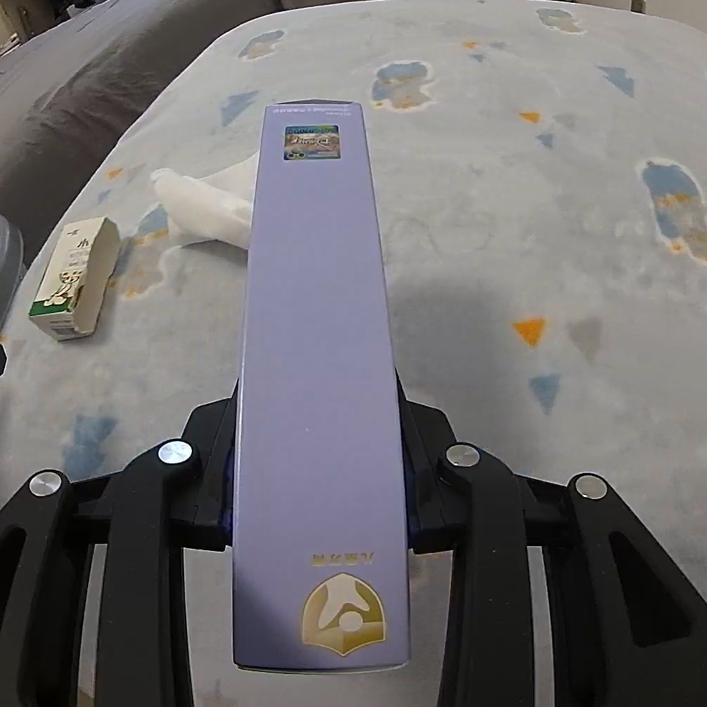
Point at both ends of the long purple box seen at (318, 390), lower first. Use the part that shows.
(323, 672) and (313, 101)
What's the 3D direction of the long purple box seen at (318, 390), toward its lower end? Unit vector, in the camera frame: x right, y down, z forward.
[0.05, 0.92, -0.38]
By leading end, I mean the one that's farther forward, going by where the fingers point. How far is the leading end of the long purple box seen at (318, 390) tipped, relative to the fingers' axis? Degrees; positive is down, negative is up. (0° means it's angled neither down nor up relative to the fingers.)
-42
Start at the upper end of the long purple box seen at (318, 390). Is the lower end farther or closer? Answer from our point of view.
Closer
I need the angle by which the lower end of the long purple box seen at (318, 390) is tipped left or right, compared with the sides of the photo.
1 deg right
